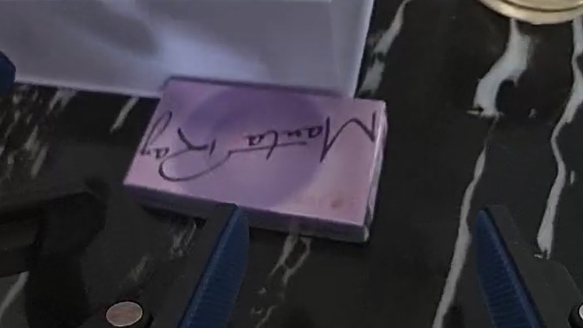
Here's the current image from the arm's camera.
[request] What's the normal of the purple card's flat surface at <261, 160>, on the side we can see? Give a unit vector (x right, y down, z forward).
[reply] (-0.17, -0.50, -0.85)
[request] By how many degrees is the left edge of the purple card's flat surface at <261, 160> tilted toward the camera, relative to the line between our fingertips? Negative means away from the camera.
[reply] -4
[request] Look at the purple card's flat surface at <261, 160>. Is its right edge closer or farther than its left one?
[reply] closer
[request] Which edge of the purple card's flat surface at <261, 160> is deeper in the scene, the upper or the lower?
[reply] the upper edge
